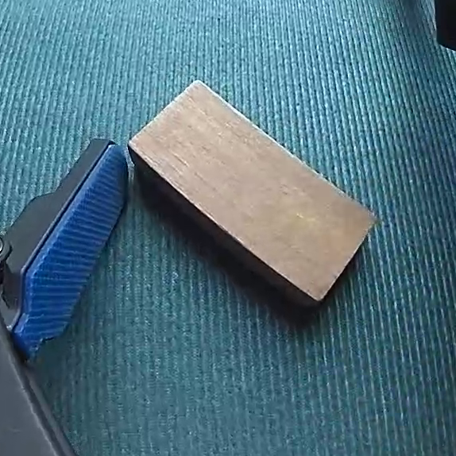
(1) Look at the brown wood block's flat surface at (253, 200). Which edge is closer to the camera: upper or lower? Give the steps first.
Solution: Normal (right, down, forward): (0.09, -0.24, -0.97)
Result: lower
